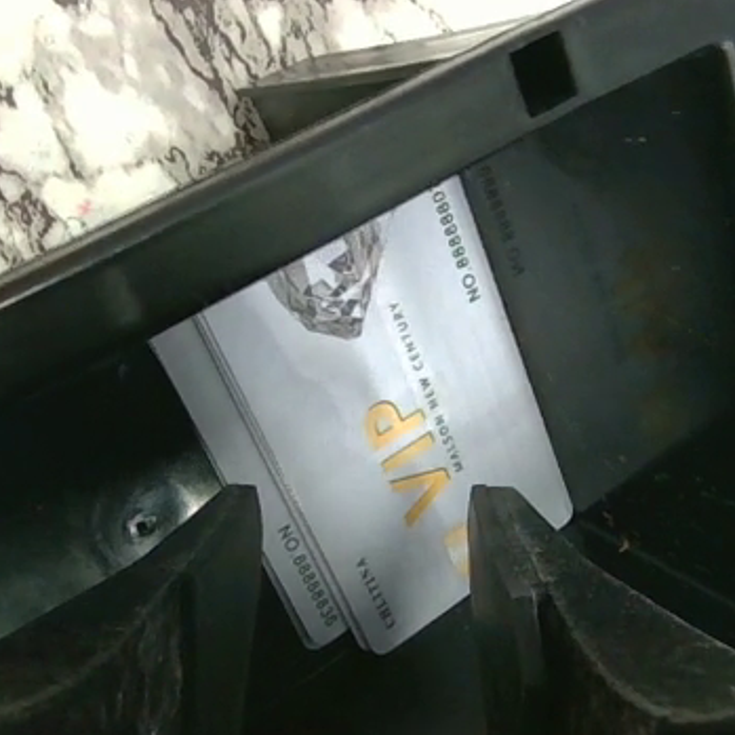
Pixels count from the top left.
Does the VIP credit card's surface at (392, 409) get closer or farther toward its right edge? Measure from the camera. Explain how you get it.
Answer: Normal (right, down, forward): x=0.43, y=0.22, z=-0.88
Result: Farther.
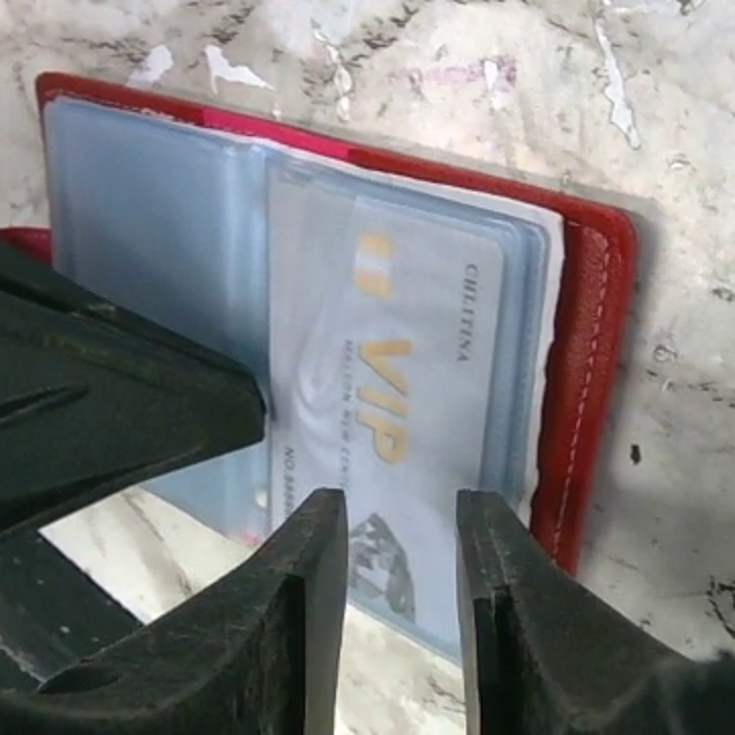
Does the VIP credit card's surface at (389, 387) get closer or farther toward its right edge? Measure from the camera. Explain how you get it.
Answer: Normal (right, down, forward): x=-0.64, y=0.29, z=-0.71
Result: Closer.
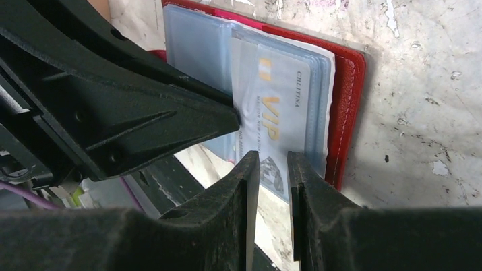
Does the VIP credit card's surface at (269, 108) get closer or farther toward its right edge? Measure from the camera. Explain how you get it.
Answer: Normal (right, down, forward): x=-0.76, y=0.36, z=-0.54
Result: Closer.
